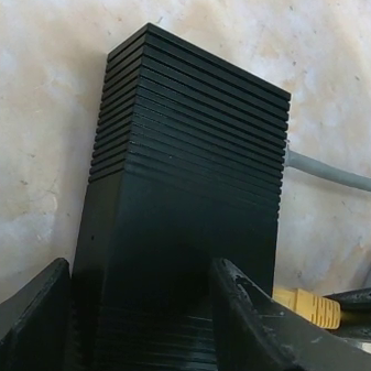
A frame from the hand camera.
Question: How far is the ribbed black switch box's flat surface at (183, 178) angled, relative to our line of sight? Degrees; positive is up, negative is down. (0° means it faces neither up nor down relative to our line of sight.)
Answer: 12

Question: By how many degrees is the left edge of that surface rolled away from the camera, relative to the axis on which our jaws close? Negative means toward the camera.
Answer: -28

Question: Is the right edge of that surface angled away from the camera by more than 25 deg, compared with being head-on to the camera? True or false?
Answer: True

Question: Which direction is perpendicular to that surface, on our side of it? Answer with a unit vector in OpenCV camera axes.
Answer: x=0.55, y=-0.17, z=-0.82

